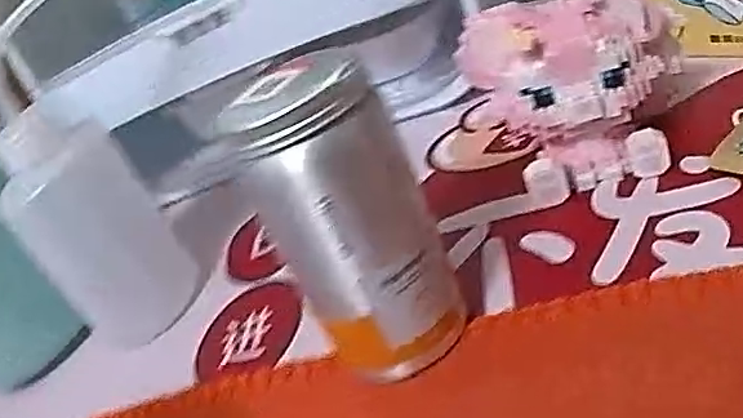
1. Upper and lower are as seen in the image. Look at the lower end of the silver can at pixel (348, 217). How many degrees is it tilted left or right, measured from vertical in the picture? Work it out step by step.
Ends: lower (425, 367); upper (276, 68)
Result: 27° right
